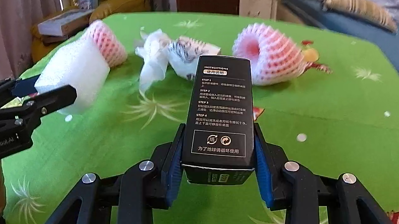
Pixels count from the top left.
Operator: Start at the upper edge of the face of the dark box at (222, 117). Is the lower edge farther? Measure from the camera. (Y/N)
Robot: N
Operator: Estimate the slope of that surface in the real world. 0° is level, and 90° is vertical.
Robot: 12 deg
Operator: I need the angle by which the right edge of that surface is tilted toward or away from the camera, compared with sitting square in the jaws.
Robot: 3 deg away
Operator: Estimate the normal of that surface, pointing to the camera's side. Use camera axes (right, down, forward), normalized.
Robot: x=-0.02, y=-0.54, z=-0.84
